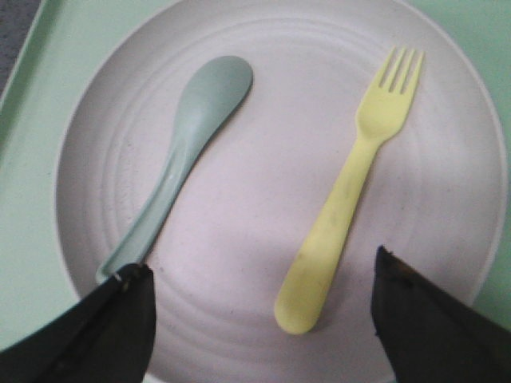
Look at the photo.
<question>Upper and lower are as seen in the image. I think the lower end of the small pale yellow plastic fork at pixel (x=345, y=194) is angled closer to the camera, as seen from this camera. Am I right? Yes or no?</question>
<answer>yes</answer>
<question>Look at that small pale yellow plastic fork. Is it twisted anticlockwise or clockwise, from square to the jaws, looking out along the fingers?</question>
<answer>clockwise</answer>
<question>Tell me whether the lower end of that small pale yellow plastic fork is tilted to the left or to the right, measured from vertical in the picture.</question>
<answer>left</answer>
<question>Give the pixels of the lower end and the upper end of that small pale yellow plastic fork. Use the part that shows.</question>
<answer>(x=284, y=330) and (x=411, y=49)</answer>
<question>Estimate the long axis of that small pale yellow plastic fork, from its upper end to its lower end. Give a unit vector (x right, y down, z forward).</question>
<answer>x=-0.44, y=0.88, z=-0.18</answer>
